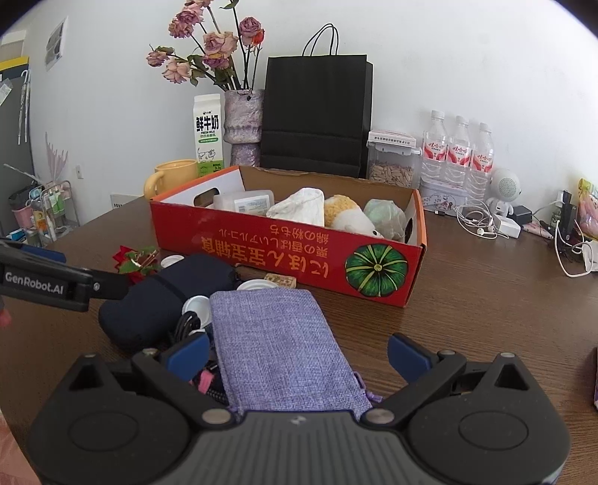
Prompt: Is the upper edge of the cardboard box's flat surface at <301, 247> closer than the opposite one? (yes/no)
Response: Yes

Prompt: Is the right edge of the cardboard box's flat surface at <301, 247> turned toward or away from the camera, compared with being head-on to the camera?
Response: Toward

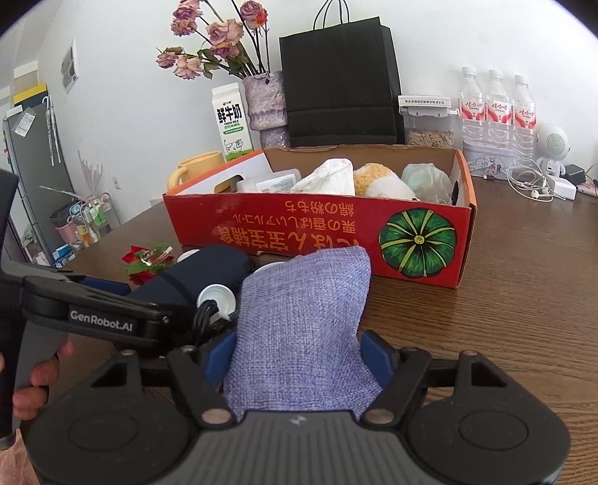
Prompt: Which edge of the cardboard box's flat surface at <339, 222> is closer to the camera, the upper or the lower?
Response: Upper

